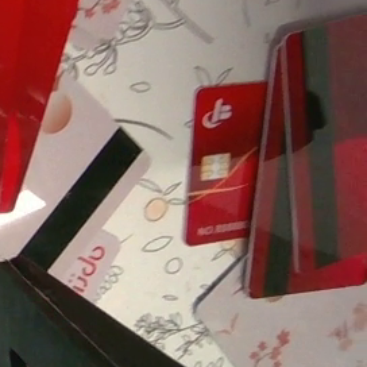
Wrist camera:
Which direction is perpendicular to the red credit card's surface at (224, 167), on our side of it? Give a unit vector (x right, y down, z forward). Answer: [0.71, 0.28, -0.65]
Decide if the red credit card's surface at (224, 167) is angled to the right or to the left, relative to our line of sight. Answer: right
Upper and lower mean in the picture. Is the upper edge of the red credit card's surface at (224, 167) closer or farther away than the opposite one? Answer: closer
